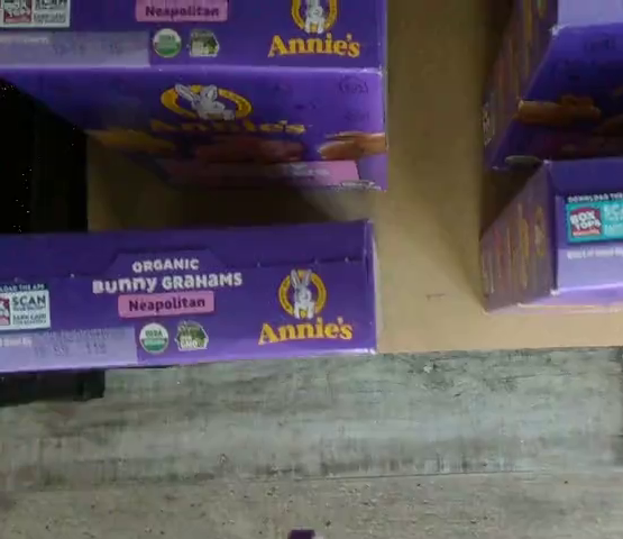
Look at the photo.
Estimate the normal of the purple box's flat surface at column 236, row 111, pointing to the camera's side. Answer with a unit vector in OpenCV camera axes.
[-0.02, 0.99, -0.11]
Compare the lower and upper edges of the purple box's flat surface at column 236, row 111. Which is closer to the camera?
upper
